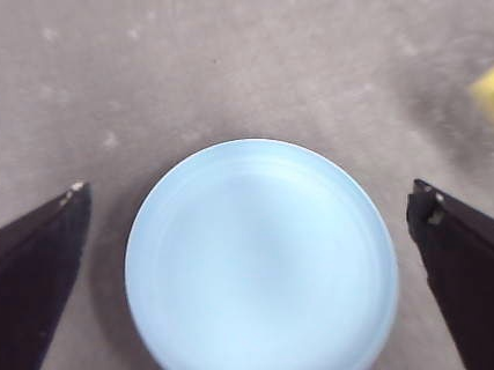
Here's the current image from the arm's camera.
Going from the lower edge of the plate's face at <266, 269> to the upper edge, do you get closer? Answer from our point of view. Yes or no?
no

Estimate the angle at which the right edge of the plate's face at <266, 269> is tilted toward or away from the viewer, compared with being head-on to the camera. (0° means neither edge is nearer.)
away by 5°

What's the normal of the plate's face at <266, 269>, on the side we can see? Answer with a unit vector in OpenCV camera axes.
[0.06, -0.42, -0.91]

